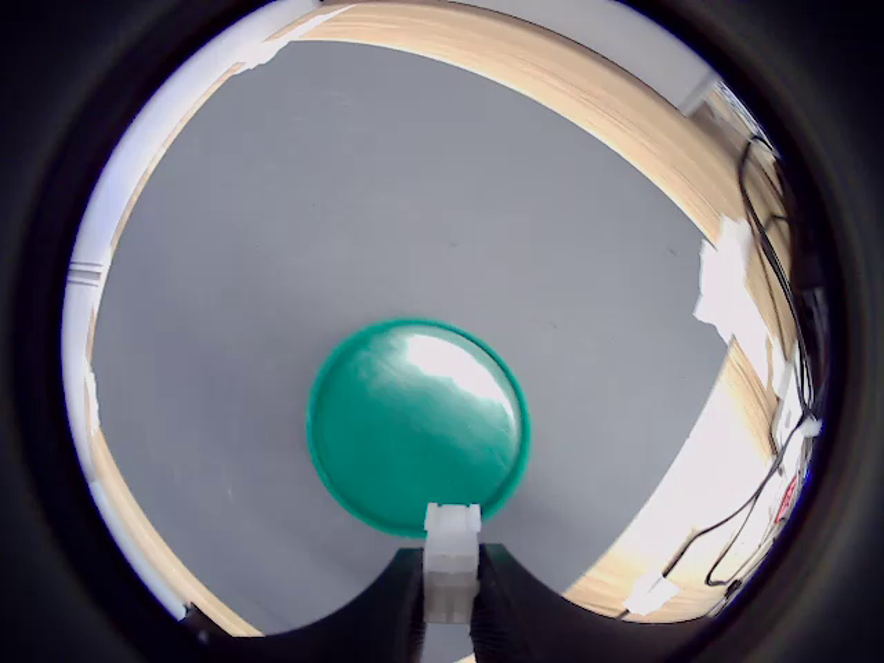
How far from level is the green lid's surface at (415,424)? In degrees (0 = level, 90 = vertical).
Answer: 0 deg
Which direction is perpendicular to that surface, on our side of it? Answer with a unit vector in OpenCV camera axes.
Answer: (-0.05, -0.04, -1.00)
